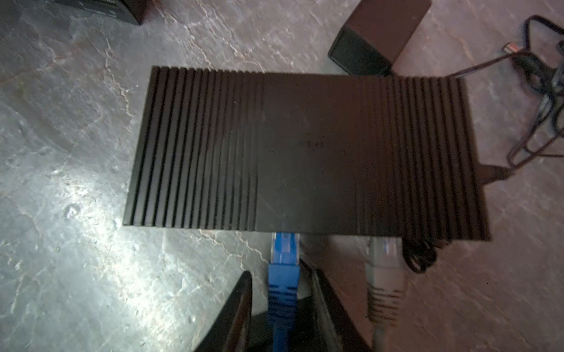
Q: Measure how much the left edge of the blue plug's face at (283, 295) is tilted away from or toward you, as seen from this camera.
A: away from me by 2 degrees
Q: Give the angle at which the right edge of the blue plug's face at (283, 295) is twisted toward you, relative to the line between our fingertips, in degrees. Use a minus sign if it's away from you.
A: 4
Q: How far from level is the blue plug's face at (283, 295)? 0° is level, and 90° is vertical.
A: 11 degrees
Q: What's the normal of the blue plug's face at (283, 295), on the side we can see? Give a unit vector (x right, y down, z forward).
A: x=-0.04, y=-0.05, z=-1.00
